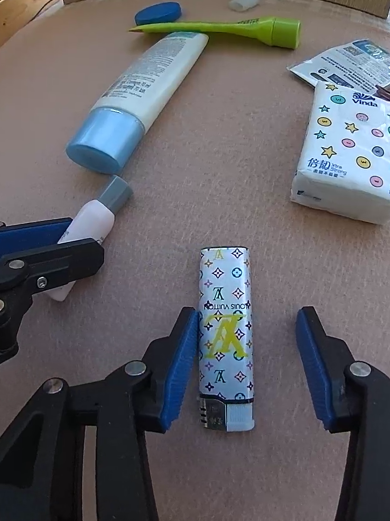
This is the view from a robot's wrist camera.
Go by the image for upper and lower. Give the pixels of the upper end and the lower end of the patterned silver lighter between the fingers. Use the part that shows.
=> <227, 246> and <225, 431>
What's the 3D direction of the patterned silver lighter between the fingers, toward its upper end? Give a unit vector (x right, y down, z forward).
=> x=0.06, y=-0.97, z=0.25
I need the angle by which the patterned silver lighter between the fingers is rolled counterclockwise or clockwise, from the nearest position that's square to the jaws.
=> 0 degrees
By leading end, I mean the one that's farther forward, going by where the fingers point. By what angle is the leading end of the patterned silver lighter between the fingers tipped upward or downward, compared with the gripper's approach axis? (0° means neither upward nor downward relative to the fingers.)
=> Upward by 56 degrees
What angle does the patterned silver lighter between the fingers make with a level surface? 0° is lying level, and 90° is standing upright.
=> 1 degree
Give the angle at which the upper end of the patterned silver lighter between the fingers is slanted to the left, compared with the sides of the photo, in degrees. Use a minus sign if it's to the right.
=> -1
